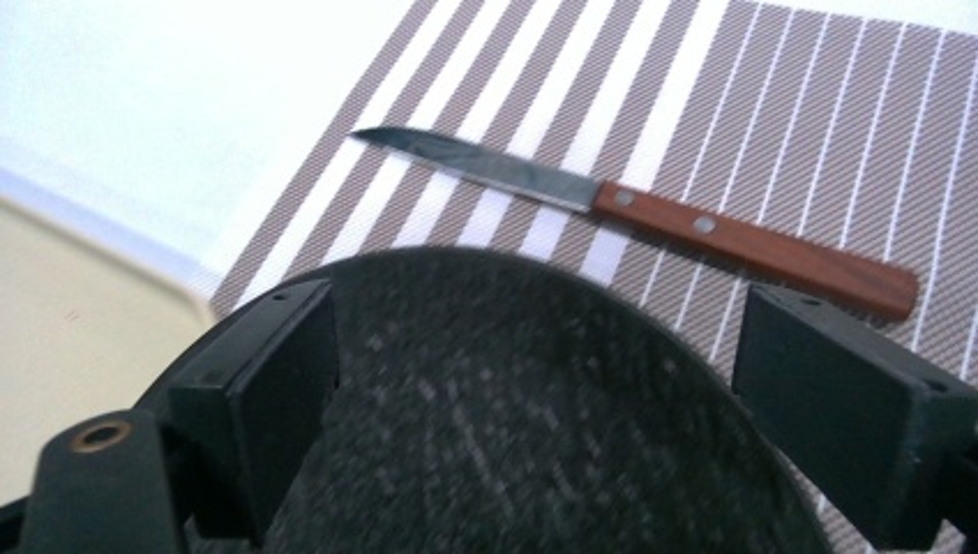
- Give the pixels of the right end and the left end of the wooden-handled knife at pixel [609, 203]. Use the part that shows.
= [917, 299] and [355, 125]
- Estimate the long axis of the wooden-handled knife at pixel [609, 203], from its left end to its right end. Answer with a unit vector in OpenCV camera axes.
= [0.85, 0.35, -0.39]
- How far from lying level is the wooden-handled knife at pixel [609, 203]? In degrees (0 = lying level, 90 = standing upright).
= 5 degrees.
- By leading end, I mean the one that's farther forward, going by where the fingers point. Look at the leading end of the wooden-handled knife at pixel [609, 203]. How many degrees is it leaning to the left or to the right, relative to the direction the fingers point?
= 60 degrees to the left.
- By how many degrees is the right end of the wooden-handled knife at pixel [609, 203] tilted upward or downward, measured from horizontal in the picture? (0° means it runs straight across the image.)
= 17 degrees downward.
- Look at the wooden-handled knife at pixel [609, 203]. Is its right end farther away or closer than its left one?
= Closer.
